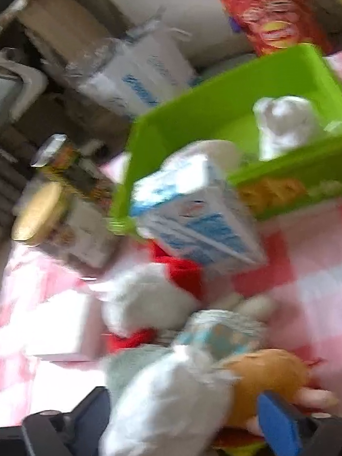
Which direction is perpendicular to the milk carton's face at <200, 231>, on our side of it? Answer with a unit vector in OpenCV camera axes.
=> x=-0.04, y=0.73, z=-0.69
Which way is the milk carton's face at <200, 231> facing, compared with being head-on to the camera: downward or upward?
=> down
